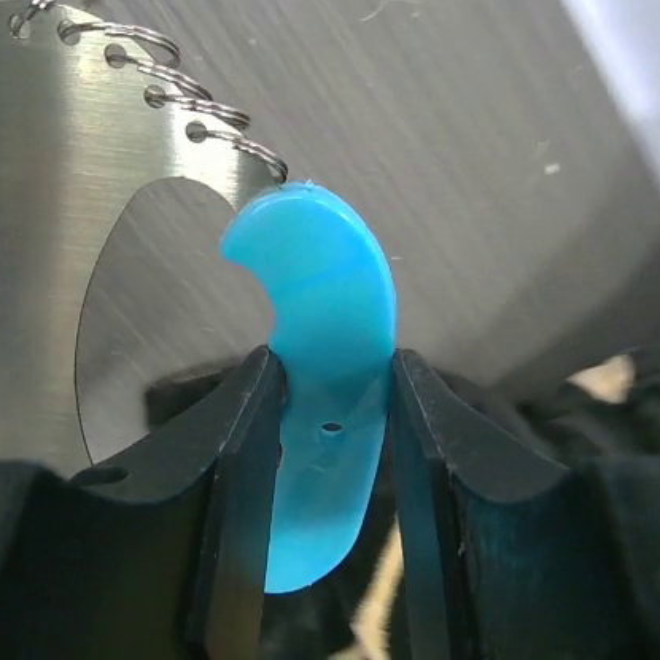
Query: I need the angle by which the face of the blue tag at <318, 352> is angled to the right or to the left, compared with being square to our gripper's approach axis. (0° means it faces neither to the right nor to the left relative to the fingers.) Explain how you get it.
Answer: Normal (right, down, forward): [0.00, 0.49, -0.87]
Fingers: [0.01, -0.81, 0.59]
Result: 2 deg right
